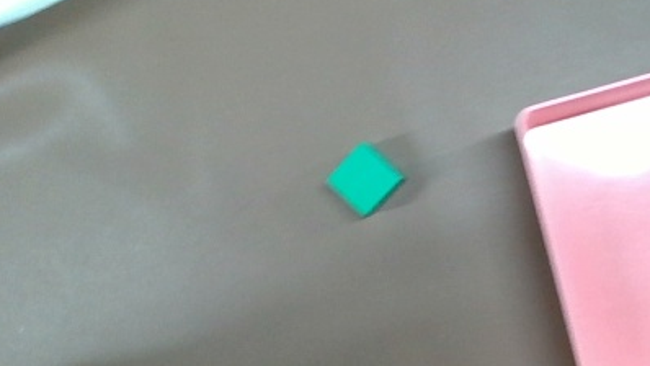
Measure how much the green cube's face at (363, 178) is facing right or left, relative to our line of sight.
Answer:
11 deg left.
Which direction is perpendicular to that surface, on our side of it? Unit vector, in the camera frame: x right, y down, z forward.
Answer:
(-0.25, 0.00, -0.97)
